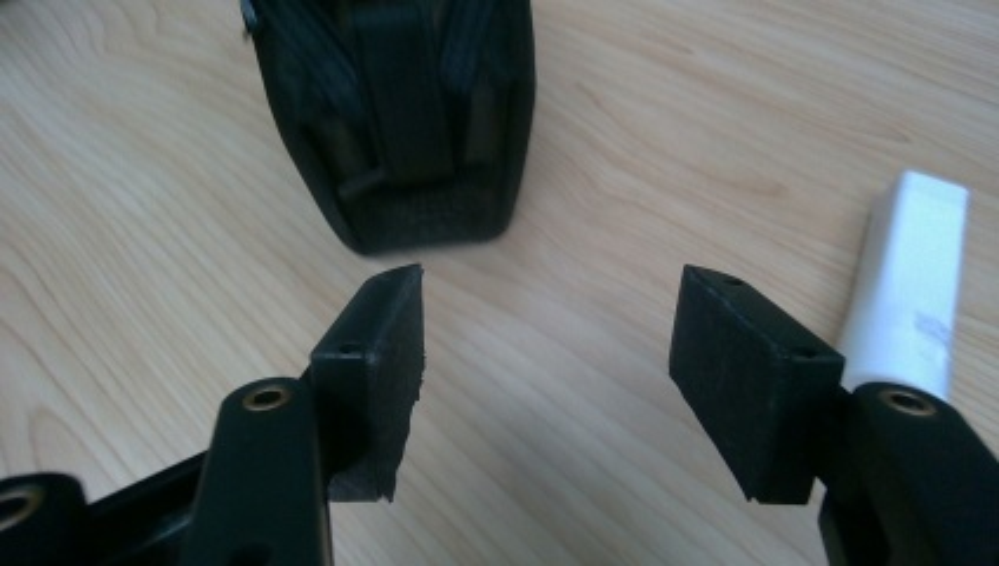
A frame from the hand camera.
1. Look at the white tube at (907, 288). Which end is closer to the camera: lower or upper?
The lower end
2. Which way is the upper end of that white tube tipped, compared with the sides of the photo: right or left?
Right
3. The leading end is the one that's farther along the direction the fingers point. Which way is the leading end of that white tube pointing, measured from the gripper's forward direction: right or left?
Right
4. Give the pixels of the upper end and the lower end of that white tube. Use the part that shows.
(929, 173) and (885, 398)
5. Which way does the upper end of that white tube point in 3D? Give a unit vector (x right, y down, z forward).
x=0.55, y=-0.66, z=0.52
